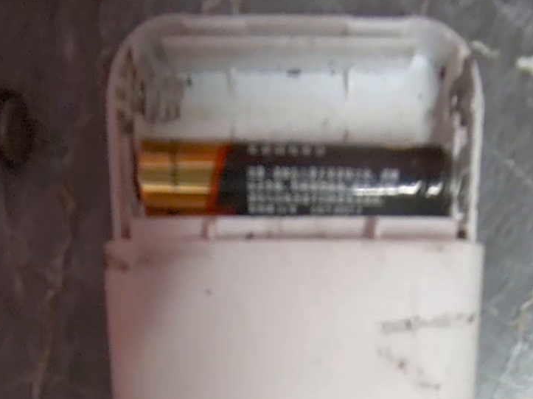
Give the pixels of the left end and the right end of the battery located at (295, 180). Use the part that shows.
(135, 176) and (454, 184)
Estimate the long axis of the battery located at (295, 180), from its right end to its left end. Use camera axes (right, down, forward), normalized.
x=-1.00, y=-0.01, z=0.04
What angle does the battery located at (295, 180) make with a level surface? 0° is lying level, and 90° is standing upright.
1°
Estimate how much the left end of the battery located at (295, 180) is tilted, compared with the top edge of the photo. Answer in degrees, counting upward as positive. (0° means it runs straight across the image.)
2
